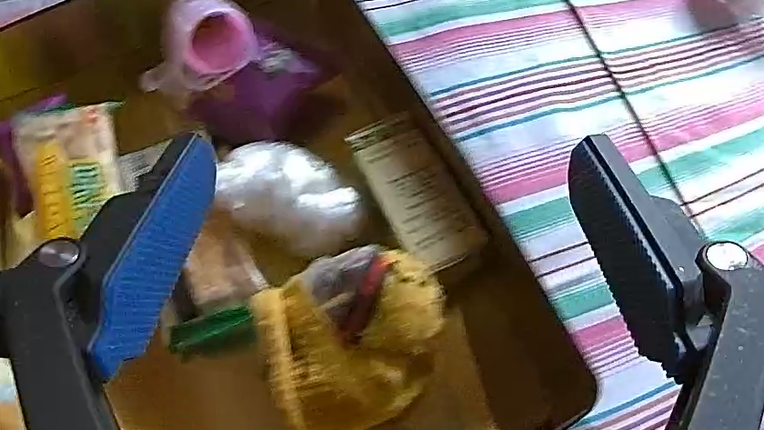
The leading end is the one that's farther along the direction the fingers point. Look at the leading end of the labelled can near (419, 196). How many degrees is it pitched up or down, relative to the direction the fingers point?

up by 24 degrees

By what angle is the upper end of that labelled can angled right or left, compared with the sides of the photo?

left by 32 degrees

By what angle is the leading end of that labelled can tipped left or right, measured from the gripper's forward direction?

left by 28 degrees

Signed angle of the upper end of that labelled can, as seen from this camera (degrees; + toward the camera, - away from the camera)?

-24

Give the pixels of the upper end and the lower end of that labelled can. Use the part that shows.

(372, 120) and (466, 270)

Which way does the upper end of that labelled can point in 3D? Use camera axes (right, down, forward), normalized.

[-0.44, -0.80, 0.41]

